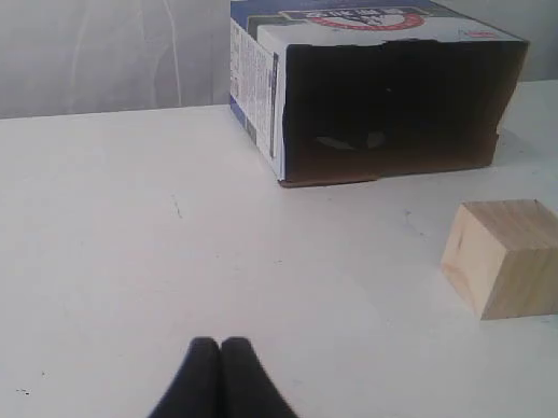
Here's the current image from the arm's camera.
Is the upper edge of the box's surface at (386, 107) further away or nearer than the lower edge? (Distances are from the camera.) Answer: Nearer.
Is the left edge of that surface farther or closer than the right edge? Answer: Closer.
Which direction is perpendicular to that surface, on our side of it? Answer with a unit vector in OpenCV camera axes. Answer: x=0.30, y=0.54, z=-0.79
